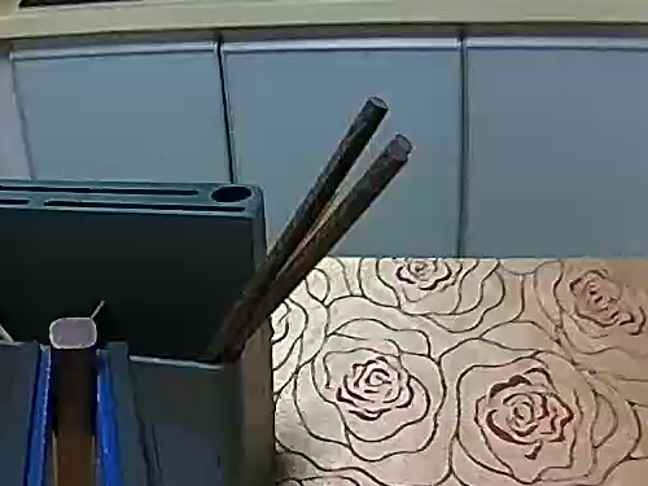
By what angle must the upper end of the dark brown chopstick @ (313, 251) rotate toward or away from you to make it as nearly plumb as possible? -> turn it away from me by 24°
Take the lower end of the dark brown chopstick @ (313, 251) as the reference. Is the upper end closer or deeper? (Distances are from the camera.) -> closer
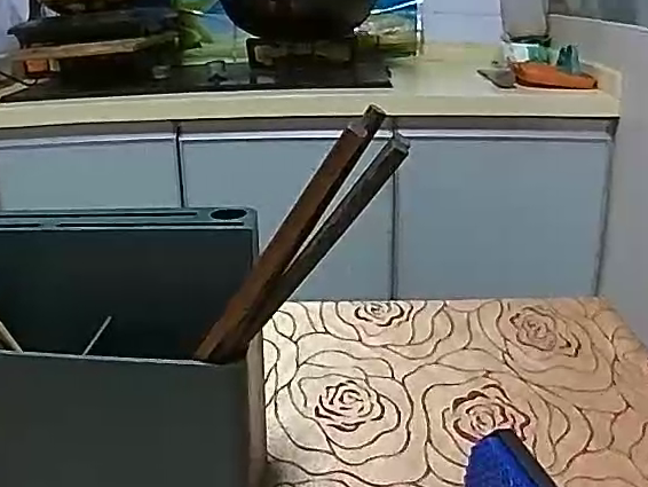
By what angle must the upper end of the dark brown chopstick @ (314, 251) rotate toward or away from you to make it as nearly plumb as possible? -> turn it away from me by 21°
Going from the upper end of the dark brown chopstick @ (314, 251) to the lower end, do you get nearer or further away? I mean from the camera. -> further away
